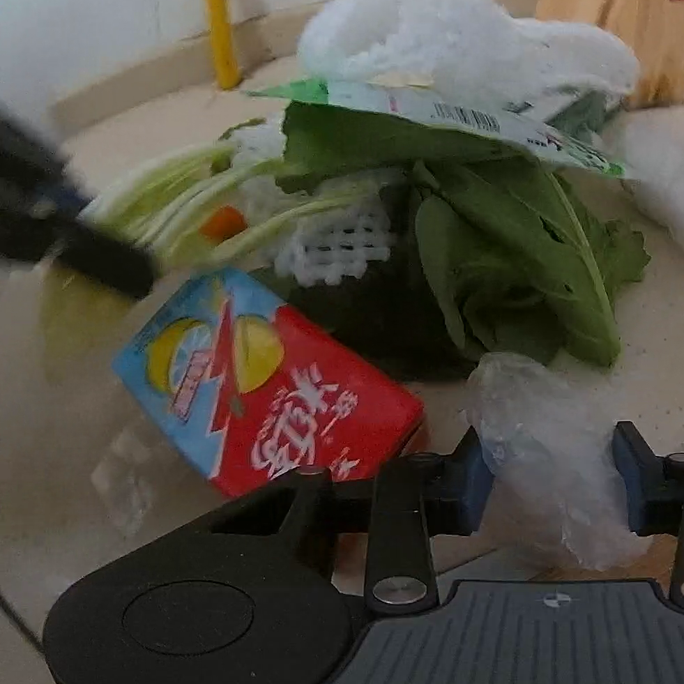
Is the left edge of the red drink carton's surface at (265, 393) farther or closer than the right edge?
Farther.
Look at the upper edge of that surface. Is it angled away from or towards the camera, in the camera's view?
Away from the camera.
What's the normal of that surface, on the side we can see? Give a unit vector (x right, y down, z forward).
(-0.20, -0.45, -0.87)
